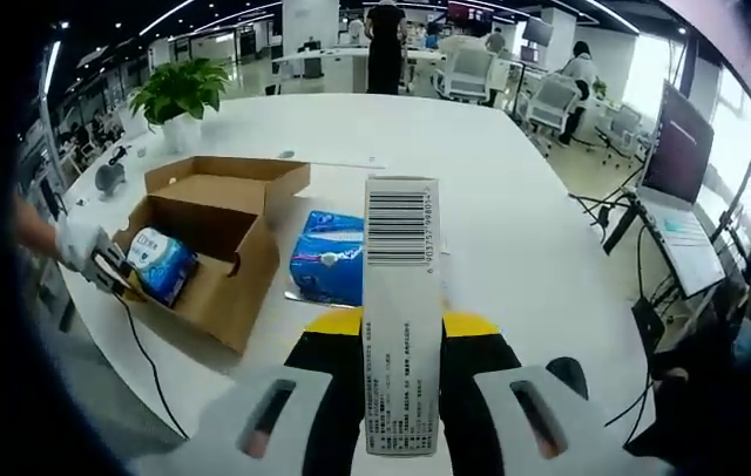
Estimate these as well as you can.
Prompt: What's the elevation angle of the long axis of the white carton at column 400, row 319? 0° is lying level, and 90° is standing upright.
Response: 35°

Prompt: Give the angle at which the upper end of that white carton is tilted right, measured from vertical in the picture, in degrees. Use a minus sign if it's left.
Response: 1

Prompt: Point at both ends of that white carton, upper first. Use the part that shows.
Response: column 401, row 177 and column 397, row 455

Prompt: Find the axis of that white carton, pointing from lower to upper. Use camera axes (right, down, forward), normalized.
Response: (0.03, -0.99, 0.13)

